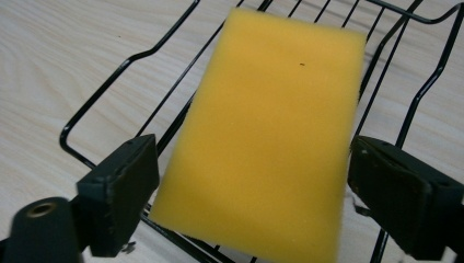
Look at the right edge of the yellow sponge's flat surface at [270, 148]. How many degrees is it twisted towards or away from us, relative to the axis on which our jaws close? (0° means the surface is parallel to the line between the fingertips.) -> towards by 5°
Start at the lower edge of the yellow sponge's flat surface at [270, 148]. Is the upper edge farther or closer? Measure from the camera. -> farther
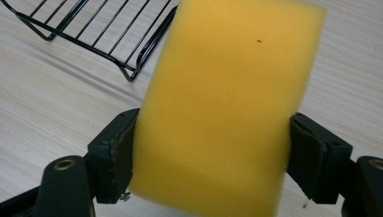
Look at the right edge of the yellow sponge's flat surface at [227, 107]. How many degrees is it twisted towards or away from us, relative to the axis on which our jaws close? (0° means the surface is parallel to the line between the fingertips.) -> towards by 1°
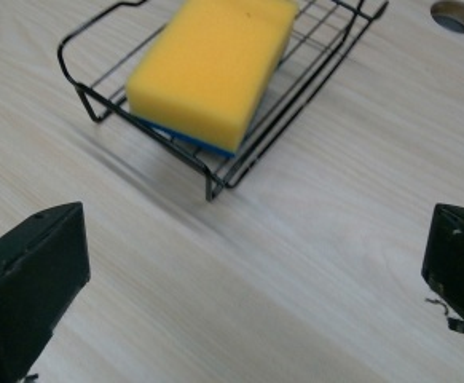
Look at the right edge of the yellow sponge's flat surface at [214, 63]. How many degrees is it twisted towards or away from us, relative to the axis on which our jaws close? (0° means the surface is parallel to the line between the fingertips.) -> away by 3°
